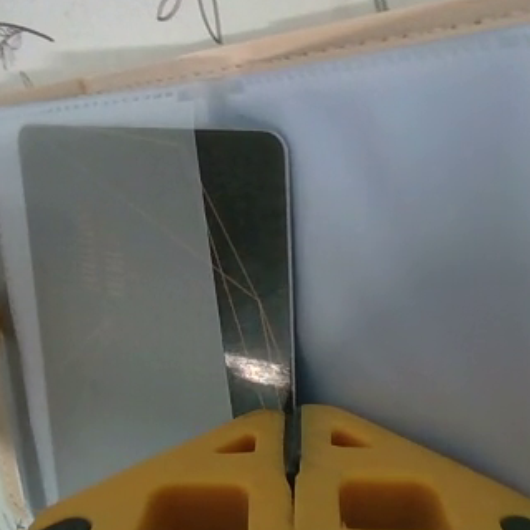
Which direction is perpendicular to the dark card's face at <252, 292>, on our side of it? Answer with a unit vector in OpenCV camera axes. [-0.66, 0.27, -0.70]
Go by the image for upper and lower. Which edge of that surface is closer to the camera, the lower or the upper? the upper edge
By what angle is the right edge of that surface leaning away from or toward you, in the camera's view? 45 deg toward me
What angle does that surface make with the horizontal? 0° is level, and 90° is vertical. 1 deg
